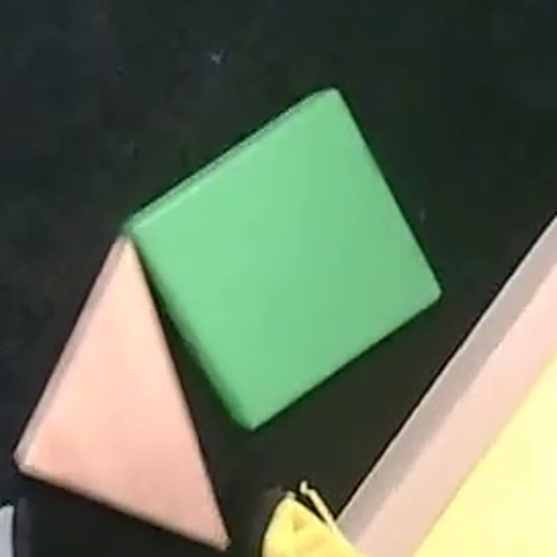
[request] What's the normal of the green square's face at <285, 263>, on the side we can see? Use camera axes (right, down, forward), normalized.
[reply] (0.35, 0.05, -0.93)
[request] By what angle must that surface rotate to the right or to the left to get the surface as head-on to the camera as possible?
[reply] turn it left by 21 degrees
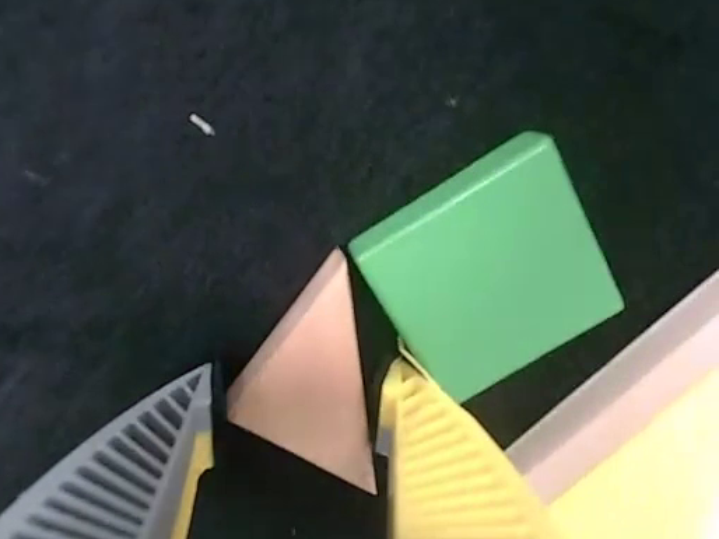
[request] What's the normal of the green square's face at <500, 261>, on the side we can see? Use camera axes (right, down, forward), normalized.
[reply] (0.23, 0.29, -0.93)
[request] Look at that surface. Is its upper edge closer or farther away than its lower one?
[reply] closer
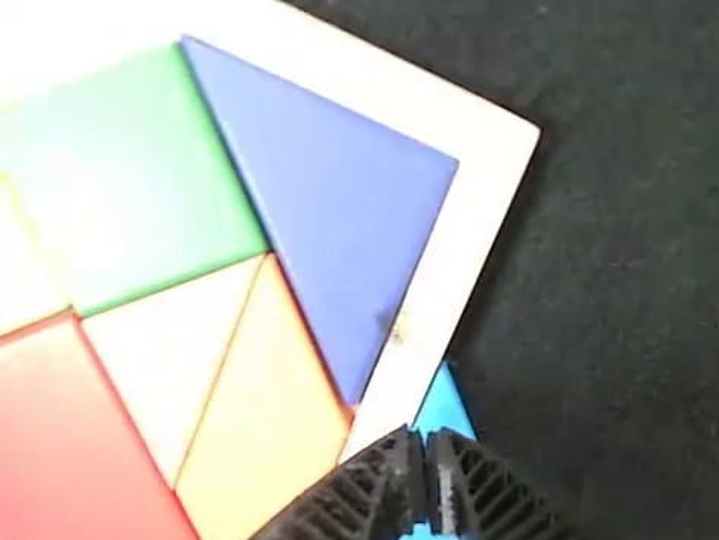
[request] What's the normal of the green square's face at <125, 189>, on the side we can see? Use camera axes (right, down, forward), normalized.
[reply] (-0.14, 0.09, -0.99)
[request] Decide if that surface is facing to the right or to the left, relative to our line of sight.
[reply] left
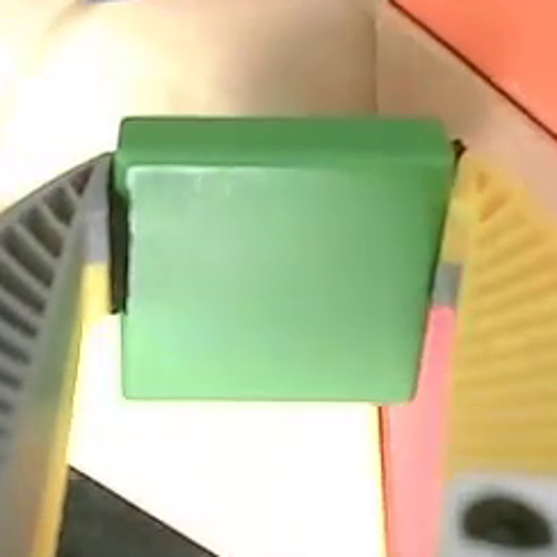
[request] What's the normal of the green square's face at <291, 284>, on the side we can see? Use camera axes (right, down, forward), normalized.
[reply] (0.05, 0.60, -0.80)
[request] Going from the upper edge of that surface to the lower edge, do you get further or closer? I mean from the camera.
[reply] further
